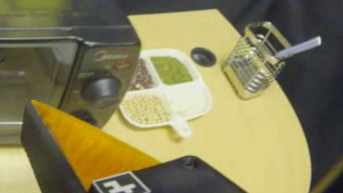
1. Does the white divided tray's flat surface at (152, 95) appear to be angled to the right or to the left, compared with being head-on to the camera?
right
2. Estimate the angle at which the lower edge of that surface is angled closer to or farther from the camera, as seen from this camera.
36° closer
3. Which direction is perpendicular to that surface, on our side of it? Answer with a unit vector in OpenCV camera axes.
x=0.39, y=-0.55, z=-0.74
